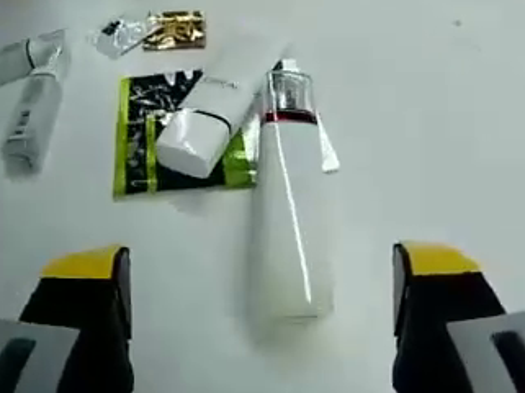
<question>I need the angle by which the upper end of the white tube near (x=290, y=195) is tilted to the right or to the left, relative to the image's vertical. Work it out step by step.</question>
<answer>Ends: upper (x=281, y=70); lower (x=296, y=318)
Result: Left by 3 degrees.</answer>
